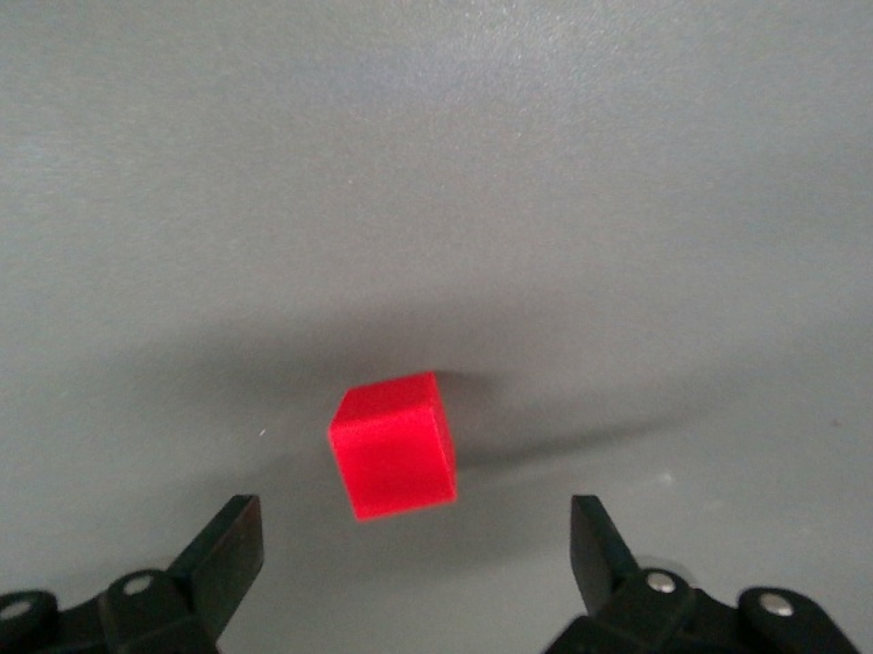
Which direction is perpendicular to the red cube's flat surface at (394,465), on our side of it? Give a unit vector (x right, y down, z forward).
[0.04, 0.22, -0.97]

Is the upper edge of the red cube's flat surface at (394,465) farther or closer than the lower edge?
Closer.

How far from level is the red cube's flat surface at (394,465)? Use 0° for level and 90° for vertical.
2°.

